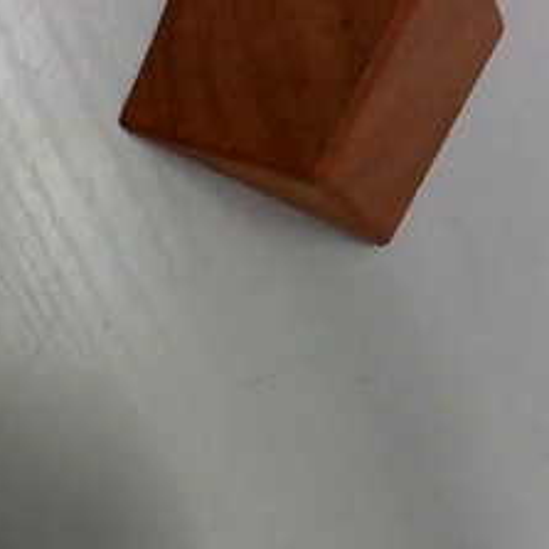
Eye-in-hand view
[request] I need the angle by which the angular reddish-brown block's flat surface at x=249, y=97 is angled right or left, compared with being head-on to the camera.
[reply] Left by 25°
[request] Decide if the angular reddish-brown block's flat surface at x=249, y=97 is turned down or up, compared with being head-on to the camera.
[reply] Up
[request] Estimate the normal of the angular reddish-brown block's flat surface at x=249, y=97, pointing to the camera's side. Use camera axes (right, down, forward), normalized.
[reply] (-0.36, -0.22, -0.91)
